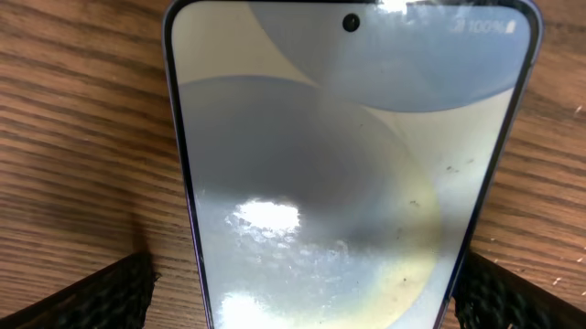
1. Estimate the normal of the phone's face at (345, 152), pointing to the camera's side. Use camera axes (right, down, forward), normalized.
[-0.03, 0.41, -0.91]
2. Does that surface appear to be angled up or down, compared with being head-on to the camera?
Down
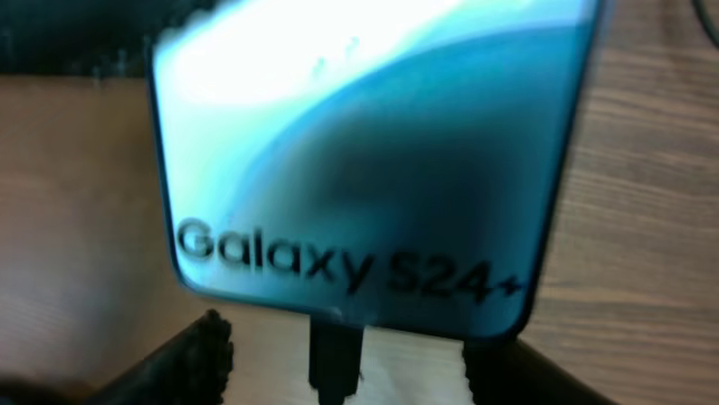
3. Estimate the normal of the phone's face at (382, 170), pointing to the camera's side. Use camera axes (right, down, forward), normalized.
[-0.17, 0.32, -0.93]
